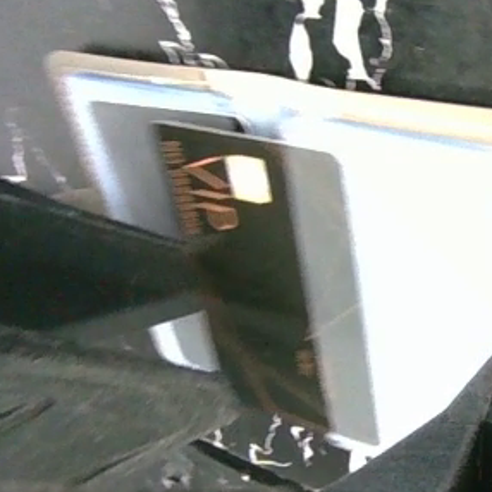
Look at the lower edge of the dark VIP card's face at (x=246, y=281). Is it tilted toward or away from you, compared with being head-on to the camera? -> away
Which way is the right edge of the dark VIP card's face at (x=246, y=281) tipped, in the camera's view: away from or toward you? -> toward
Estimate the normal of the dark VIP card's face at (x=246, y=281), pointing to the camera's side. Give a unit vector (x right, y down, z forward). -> (-0.67, 0.41, -0.62)
